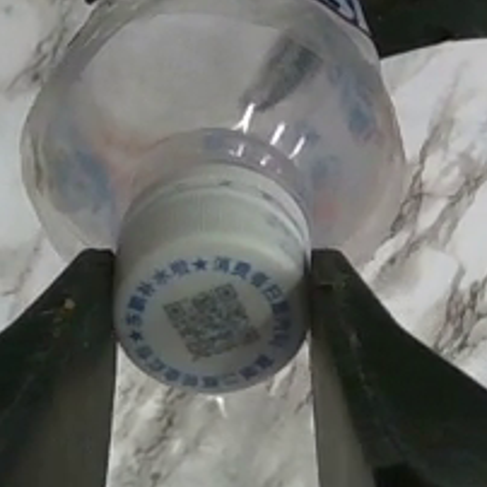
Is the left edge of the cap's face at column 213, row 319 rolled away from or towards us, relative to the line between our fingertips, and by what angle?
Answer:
towards us by 2 deg
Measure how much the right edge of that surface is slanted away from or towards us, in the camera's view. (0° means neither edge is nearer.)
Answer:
0 deg
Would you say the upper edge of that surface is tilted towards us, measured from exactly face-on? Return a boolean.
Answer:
true
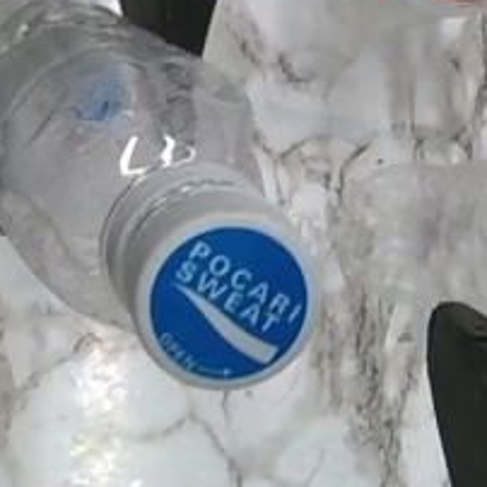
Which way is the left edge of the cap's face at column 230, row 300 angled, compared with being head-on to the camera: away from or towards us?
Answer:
towards us
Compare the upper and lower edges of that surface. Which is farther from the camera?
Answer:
the lower edge
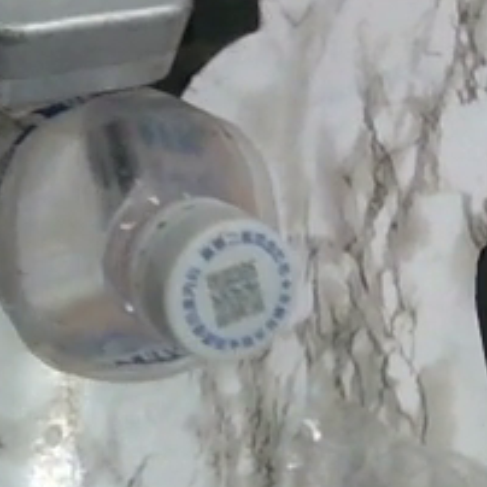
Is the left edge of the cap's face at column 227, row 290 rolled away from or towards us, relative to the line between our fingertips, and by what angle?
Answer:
towards us by 25 deg
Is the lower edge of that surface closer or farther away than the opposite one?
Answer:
farther away
